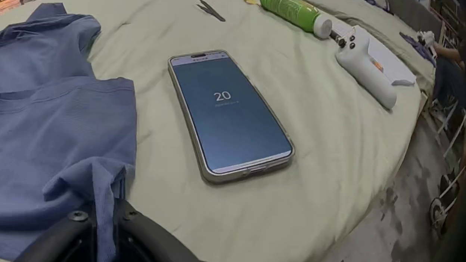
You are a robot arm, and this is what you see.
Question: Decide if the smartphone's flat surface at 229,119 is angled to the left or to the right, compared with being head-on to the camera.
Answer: Right

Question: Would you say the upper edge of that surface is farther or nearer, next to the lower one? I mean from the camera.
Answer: Farther

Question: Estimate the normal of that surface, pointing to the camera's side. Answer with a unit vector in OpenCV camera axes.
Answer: [0.22, -0.65, -0.73]

